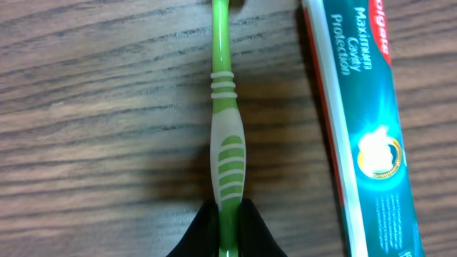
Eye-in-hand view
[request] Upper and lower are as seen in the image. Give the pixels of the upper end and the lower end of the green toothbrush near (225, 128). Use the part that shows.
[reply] (219, 0) and (231, 256)
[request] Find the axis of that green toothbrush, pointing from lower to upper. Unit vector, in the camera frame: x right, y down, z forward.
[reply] (-0.05, -1.00, -0.02)
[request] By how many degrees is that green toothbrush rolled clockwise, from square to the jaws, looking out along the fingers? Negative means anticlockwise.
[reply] -3
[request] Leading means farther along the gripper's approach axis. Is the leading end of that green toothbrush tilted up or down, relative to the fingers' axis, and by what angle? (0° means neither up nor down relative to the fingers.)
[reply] up by 66°
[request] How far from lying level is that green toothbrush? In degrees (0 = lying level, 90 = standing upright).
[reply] 12°
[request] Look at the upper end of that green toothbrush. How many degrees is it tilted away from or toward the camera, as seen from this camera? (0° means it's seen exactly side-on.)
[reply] toward the camera by 1°
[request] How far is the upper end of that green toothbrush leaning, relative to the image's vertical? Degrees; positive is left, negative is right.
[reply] 3
